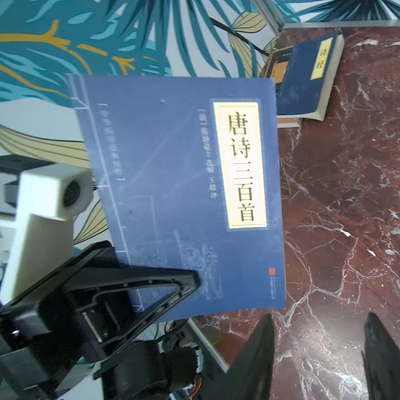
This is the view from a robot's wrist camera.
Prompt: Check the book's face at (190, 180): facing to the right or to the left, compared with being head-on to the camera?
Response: to the left

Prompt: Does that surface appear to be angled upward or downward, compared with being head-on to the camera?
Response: downward

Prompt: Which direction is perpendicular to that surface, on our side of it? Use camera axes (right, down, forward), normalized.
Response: [-0.29, 0.30, -0.91]

